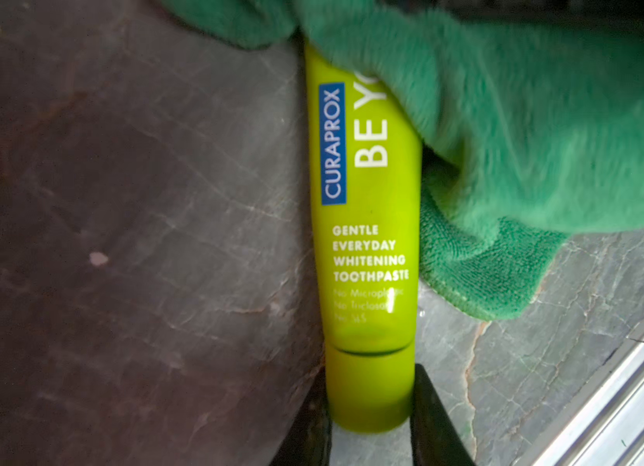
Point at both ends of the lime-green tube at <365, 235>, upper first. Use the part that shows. <358, 43> and <373, 432>
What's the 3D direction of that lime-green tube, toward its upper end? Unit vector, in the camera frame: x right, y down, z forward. (-0.05, -1.00, -0.05)
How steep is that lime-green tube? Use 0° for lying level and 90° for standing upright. 3°
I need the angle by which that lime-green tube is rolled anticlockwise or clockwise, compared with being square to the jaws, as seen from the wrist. Anticlockwise by 2°
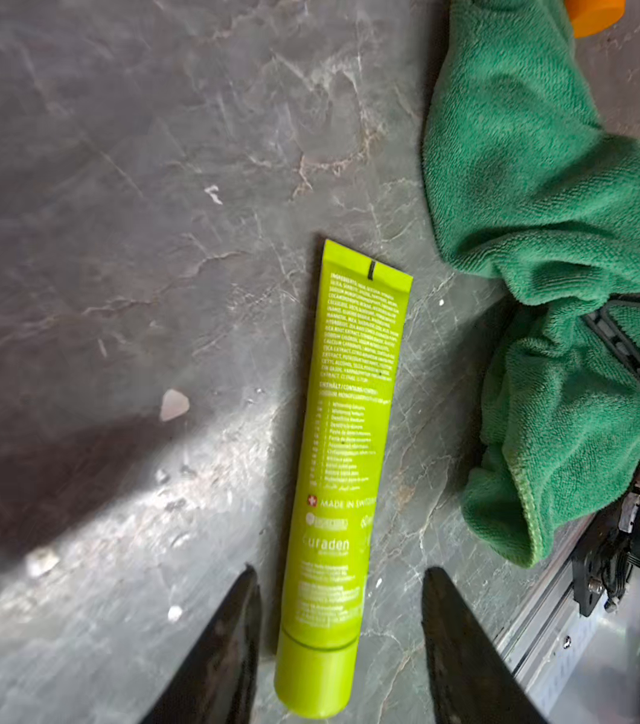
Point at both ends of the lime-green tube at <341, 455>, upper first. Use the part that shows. <371, 246> and <303, 716>
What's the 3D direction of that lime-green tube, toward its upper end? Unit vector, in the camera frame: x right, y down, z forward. (0.16, -0.99, 0.04)
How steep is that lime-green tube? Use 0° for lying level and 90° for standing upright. 5°
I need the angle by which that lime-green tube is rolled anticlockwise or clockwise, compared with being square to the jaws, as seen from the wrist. Clockwise by 11°
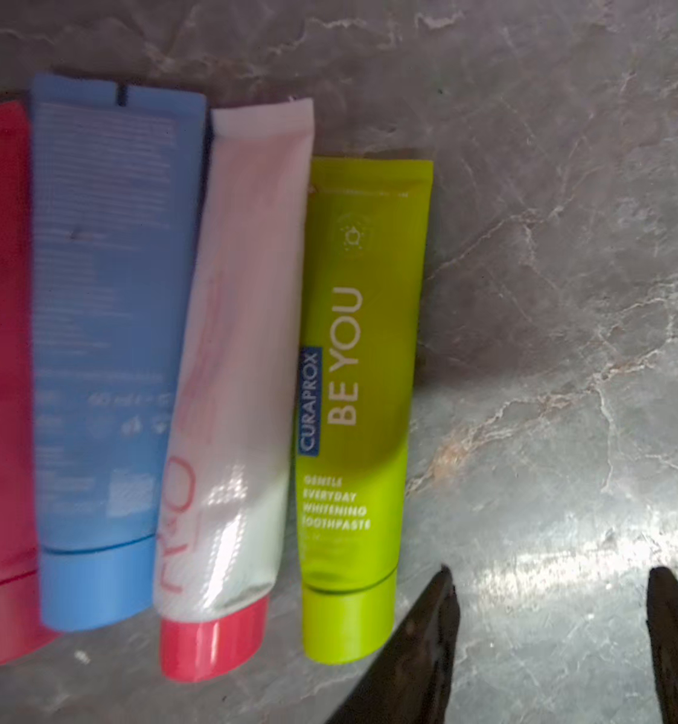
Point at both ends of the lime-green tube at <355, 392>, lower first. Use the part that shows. <341, 663> and <369, 146>
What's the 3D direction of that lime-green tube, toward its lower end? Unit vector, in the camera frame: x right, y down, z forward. (-0.05, 1.00, 0.01)
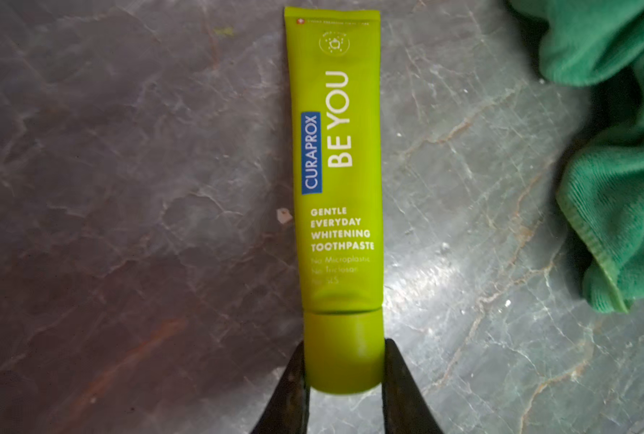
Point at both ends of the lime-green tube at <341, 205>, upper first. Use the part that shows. <333, 6> and <349, 393>
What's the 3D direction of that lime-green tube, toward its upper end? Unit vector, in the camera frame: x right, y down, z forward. (-0.03, -0.97, 0.22)
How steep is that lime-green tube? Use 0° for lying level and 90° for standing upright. 14°
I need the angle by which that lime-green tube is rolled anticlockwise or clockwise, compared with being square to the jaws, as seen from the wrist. Anticlockwise by 3°
